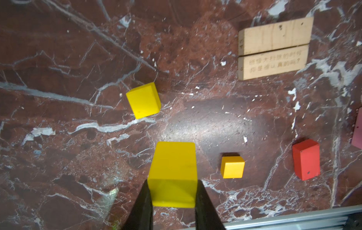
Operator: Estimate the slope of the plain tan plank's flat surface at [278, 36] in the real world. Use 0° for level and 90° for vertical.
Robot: 1 degree
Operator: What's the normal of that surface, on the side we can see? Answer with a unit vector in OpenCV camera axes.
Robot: [0.06, 0.34, -0.94]
